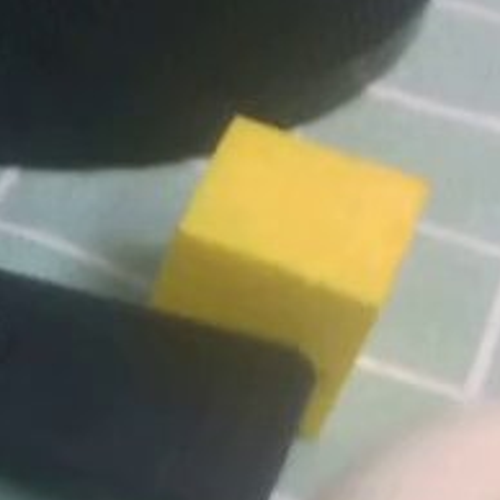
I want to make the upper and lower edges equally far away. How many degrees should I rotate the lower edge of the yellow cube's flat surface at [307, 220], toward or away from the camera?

Turn it 48° away from the camera

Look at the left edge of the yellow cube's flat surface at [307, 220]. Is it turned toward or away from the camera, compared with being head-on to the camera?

Toward

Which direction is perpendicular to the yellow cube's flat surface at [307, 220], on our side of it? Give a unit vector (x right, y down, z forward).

[0.24, -0.71, -0.67]

